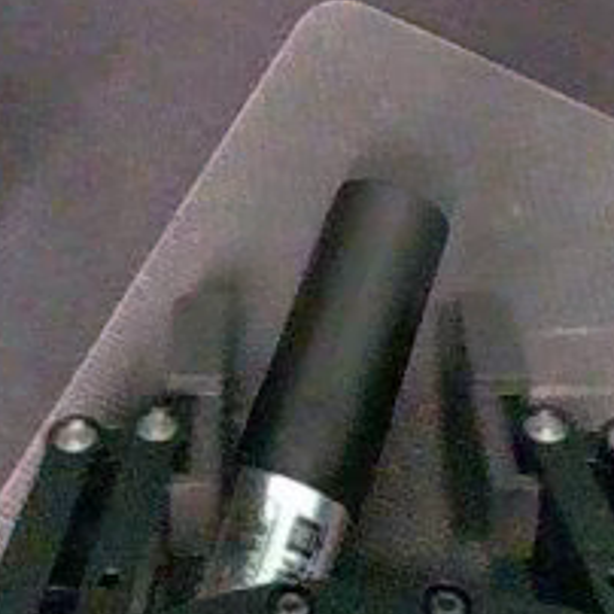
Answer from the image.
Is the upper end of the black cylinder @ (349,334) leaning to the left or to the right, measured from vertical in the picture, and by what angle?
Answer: right by 20 deg
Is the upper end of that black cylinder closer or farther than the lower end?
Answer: farther
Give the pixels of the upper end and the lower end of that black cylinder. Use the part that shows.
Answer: (401,189) and (294,488)
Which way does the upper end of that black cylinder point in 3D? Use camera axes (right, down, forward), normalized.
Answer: (0.35, -0.88, 0.33)
